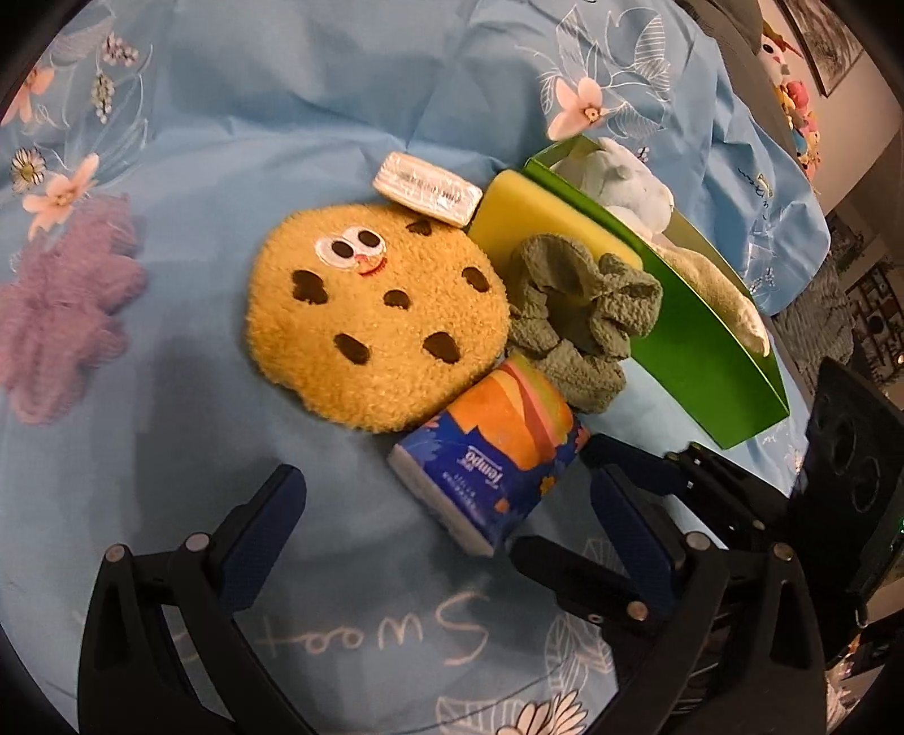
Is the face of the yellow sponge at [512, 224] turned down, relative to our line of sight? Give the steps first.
Normal (right, down, forward): x=-0.47, y=0.62, z=-0.63
Result: Yes.
